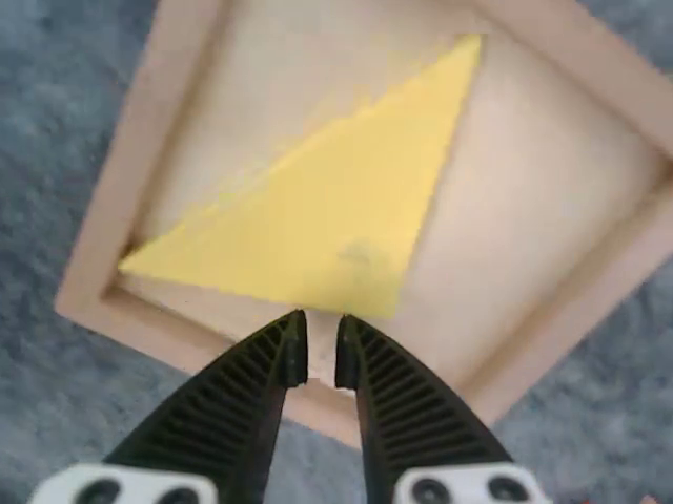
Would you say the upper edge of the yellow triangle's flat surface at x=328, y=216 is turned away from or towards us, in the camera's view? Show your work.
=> Normal (right, down, forward): [0.00, 0.47, -0.88]
Result: Towards.
